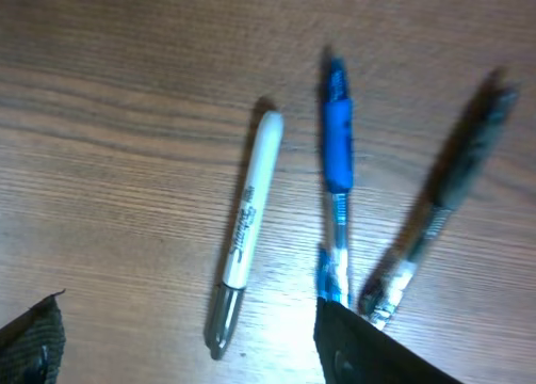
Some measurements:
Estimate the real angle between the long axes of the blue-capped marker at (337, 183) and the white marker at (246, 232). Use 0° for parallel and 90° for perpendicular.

19°

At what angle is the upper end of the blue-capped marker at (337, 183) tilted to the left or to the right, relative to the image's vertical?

1° right

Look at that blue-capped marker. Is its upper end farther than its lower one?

No

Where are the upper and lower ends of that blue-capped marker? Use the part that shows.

(338, 58) and (334, 306)

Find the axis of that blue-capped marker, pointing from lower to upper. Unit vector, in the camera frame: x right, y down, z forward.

x=-0.06, y=-0.92, z=-0.40

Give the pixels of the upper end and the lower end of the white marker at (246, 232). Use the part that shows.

(275, 112) and (214, 358)

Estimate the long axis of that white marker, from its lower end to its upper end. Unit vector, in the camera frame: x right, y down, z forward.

x=0.24, y=-0.94, z=-0.26

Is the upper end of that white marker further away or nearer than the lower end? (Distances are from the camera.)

Nearer

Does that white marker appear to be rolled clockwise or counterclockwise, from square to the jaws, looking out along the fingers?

CW

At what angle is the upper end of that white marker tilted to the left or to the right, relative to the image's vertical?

14° right

